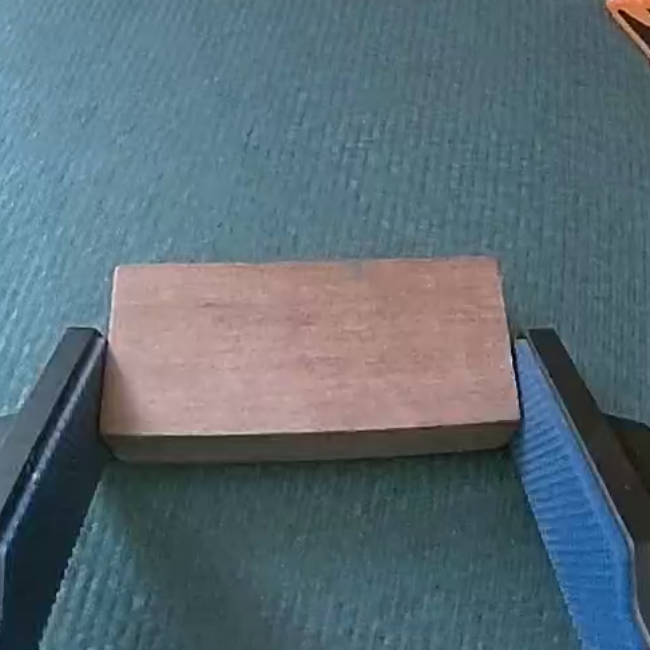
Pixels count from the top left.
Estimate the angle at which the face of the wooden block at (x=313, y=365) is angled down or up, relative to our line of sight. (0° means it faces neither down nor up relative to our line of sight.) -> Up by 21°.
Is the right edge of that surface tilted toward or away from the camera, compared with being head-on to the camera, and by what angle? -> 0°.
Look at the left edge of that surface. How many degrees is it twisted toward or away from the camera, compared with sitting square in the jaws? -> Away from the camera by 1°.
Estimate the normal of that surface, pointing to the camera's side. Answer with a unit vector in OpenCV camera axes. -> (0.01, -0.40, -0.92)
